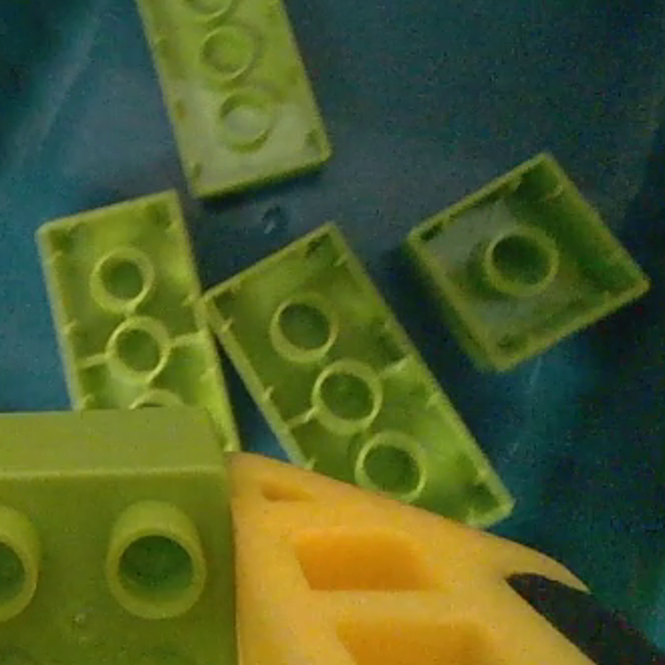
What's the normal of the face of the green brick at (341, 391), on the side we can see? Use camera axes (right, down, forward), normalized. x=0.04, y=0.02, z=-1.00
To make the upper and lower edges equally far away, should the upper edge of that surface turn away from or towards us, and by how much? Turn it 5 deg away from us.
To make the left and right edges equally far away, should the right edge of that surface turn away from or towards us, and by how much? Turn it 3 deg towards us.
